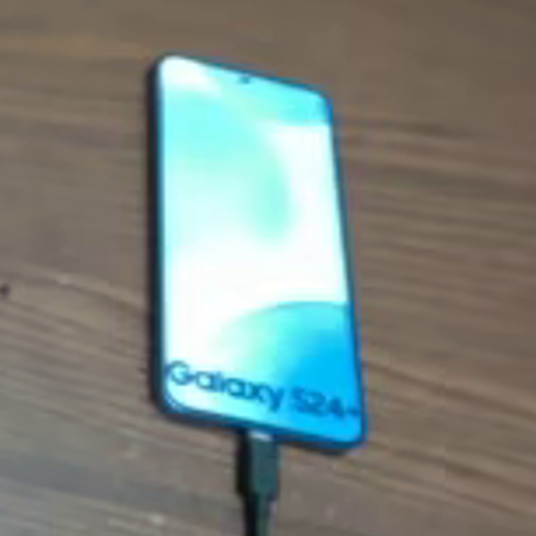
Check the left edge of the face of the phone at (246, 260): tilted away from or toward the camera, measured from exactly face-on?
toward the camera
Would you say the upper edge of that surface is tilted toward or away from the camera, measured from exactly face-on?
away from the camera
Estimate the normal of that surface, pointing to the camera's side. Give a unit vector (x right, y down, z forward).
[0.49, -0.48, -0.73]
